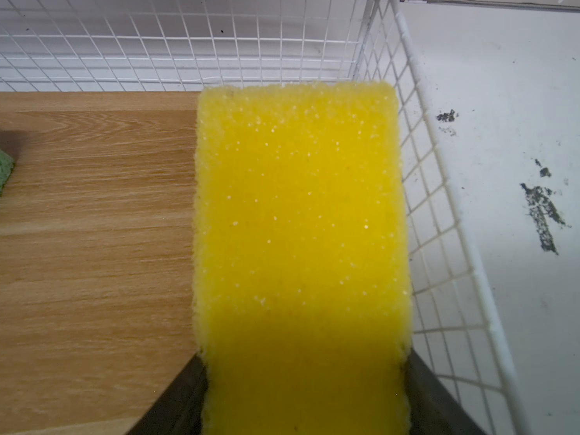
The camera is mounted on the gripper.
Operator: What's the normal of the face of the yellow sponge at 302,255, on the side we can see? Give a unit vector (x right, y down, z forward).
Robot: [-0.05, -0.07, -1.00]
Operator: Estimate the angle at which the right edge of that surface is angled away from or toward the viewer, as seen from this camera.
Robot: 0°
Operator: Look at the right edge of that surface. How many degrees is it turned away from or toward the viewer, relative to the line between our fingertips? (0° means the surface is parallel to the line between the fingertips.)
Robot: 0°
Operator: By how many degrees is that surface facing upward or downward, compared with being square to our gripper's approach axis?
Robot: 35° up
